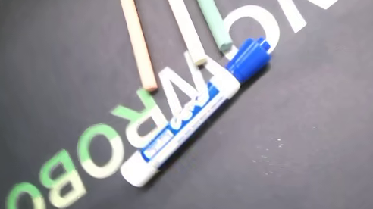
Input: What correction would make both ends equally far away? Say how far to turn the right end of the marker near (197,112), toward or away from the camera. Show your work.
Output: Ends: right (268,44); left (126,180)
Axis, left to right (right, down, forward): x=0.71, y=-0.69, z=-0.11
Result: Turn it away from the camera by 7°.
